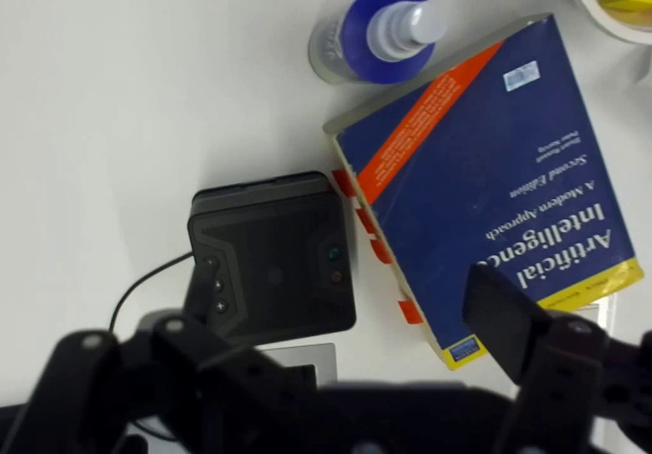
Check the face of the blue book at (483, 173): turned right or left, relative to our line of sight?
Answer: right
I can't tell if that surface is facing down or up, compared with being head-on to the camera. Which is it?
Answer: down
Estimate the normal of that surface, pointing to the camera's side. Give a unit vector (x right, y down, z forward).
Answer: x=0.19, y=0.28, z=-0.94
